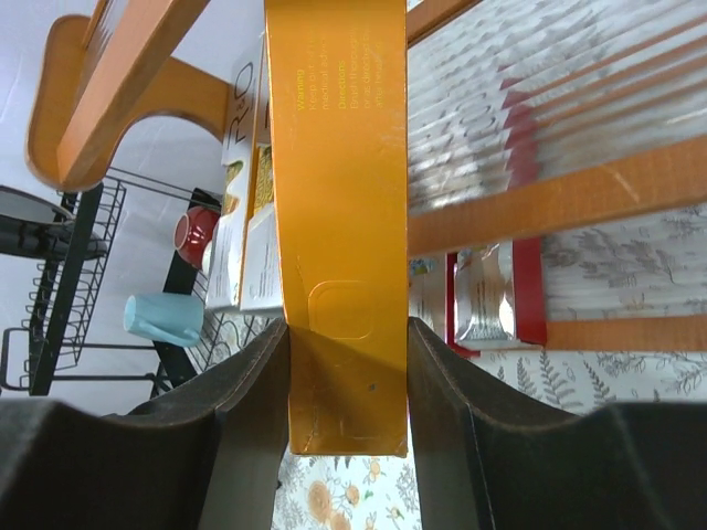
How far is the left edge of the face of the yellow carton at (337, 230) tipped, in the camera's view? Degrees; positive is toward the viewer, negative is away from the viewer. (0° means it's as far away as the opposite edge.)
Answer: -3
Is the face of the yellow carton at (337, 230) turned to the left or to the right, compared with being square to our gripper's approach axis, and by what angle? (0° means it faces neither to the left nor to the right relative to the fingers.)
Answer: 0 deg.
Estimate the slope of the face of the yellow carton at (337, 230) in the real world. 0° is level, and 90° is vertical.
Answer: 52 deg.
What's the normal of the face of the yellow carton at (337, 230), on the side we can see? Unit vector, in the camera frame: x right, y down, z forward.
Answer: (-0.01, 0.18, -0.98)
